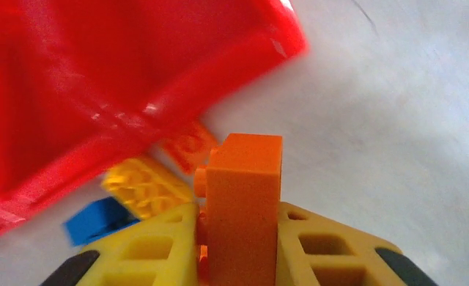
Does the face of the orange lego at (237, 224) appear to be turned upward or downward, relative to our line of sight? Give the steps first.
Normal (right, down, forward): x=-0.15, y=0.32, z=-0.93
Result: Down
